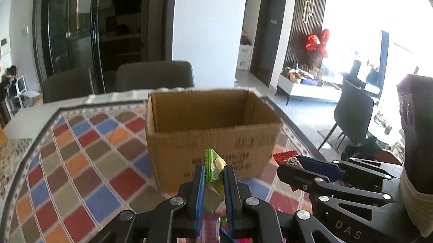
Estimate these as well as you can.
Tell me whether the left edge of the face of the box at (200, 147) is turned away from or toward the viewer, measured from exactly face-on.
Toward the viewer

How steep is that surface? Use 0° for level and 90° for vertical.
90 deg

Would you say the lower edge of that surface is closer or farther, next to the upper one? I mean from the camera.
Farther

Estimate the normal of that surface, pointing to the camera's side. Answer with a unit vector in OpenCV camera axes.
[0.27, 0.57, -0.78]

